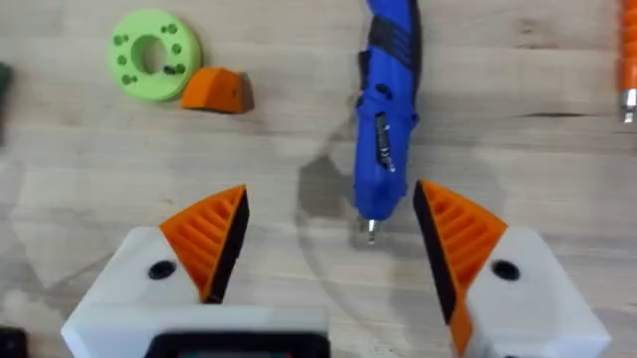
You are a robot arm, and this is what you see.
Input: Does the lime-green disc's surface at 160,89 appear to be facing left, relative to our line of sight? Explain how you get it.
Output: Normal (right, down, forward): (-0.13, 0.11, -0.99)
Result: Yes
